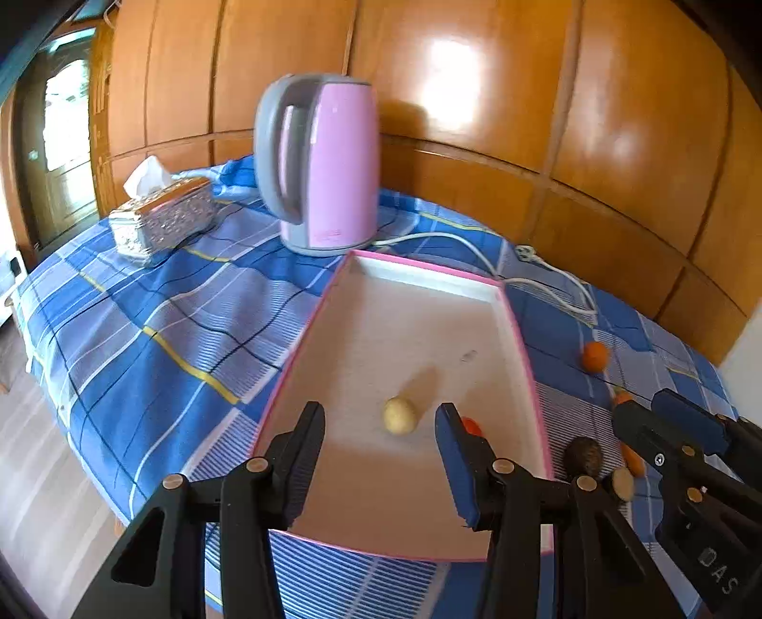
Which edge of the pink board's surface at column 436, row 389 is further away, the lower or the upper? Upper.
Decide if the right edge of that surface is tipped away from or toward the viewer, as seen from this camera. Away.
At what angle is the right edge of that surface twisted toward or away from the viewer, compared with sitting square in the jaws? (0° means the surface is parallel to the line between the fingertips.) 7° away.
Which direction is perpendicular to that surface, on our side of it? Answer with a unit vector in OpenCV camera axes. [0.15, -0.78, -0.61]
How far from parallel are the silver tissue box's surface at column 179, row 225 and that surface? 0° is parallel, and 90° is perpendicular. 88°.
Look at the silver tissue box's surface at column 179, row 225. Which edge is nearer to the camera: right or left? Left.
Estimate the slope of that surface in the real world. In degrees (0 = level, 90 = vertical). 90°.
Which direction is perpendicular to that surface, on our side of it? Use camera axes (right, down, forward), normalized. [0.95, 0.26, -0.16]
